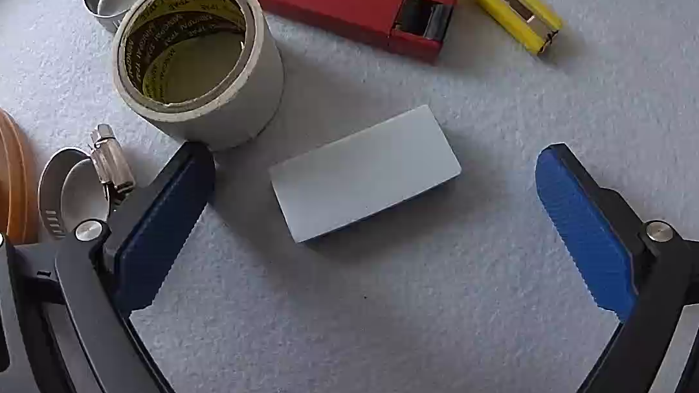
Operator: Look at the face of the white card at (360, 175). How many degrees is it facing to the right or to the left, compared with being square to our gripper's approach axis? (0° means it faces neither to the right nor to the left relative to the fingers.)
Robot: left by 2°
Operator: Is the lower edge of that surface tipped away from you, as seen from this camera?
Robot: no
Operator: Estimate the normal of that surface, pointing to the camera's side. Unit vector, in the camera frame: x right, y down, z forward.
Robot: [-0.08, -0.13, -0.99]
